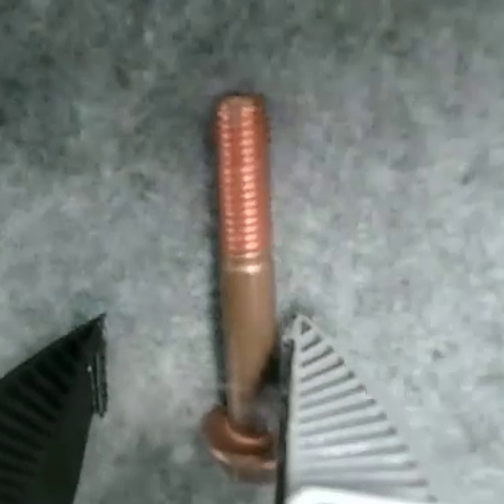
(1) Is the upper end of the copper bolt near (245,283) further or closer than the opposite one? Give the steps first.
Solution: Ends: upper (250,95); lower (241,478)
Axis, lower to upper (right, down, forward): (0.03, -0.93, -0.37)
Result: Closer.
